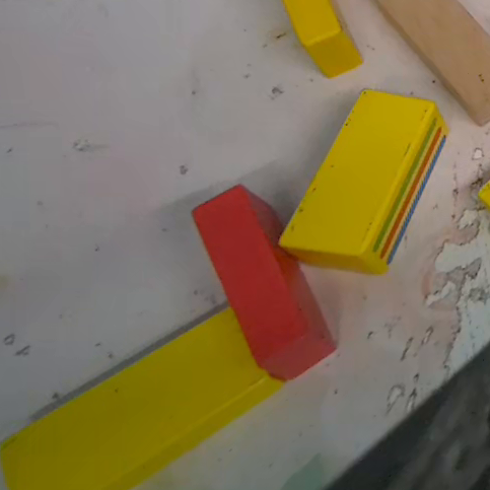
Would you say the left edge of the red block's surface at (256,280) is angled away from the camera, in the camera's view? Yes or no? Yes.
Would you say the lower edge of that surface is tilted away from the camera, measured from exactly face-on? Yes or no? No.
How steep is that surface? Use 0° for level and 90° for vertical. 1°.
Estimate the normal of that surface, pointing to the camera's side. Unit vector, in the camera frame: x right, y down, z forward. x=-0.37, y=-0.28, z=-0.89
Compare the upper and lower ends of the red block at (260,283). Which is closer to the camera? Lower.
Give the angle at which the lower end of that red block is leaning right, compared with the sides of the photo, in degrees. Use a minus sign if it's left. 25
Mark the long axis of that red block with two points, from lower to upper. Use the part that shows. (303,372) and (218,194)
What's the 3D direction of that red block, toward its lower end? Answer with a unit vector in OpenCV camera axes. x=0.40, y=0.82, z=-0.40
